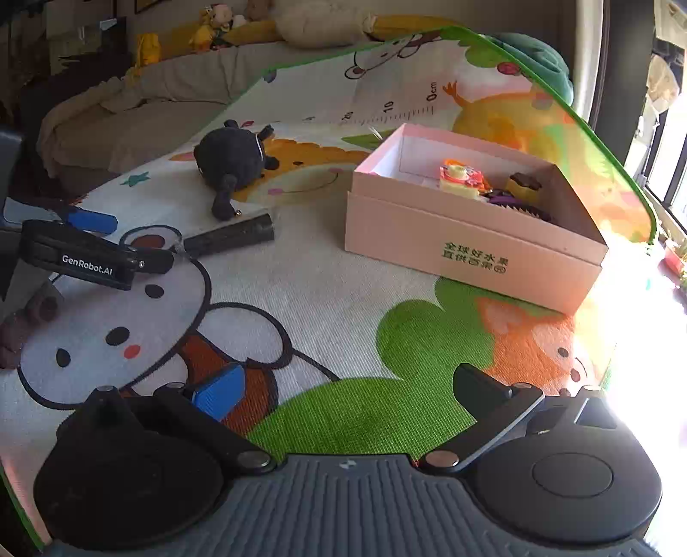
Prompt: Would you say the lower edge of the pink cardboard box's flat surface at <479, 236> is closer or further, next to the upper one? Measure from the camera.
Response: further

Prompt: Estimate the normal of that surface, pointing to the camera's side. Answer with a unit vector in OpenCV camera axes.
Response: (-0.32, 0.53, -0.78)

